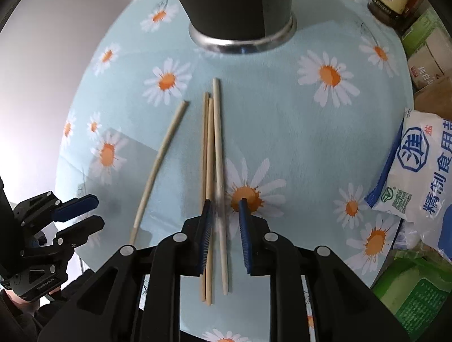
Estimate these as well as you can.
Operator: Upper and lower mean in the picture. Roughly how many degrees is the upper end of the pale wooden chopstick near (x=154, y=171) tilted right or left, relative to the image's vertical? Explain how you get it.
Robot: Ends: upper (x=185, y=100); lower (x=131, y=244)
Result: right by 21 degrees
